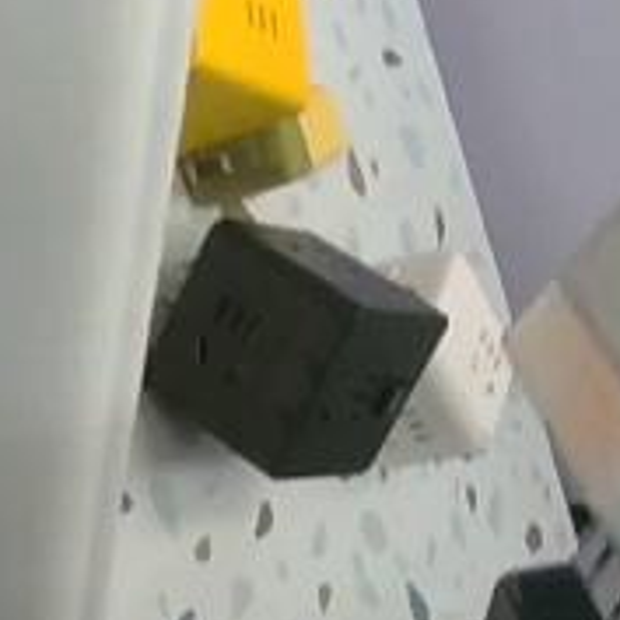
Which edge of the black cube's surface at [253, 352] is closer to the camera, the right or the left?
The right edge.
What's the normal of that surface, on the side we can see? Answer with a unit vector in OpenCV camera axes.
[-0.34, 0.08, -0.94]
